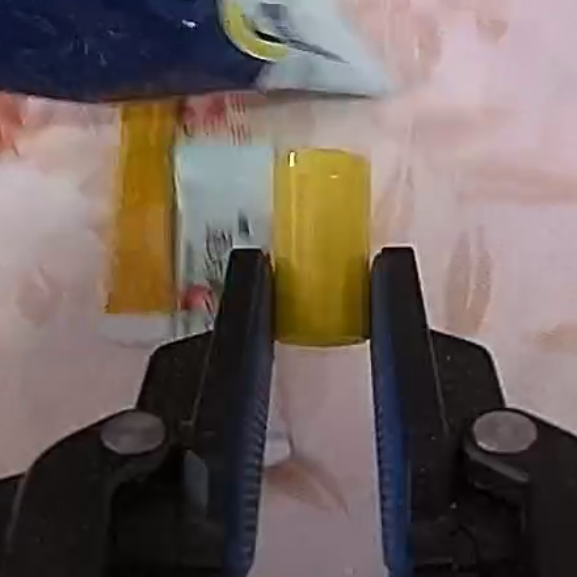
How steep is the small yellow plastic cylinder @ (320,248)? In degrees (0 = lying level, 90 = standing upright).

26°

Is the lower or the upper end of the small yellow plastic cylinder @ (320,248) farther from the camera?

upper

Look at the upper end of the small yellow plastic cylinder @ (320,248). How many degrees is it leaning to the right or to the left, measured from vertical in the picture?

left by 1°

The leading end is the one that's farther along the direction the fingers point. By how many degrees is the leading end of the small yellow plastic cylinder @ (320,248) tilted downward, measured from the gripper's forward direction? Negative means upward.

-54

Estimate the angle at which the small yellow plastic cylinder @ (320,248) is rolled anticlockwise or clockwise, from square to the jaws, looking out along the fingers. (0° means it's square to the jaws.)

anticlockwise by 1°

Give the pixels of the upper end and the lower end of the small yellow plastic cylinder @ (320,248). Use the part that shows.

(319,147) and (321,348)

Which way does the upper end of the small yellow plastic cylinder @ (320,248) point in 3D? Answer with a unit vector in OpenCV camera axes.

[0.00, -0.99, 0.10]

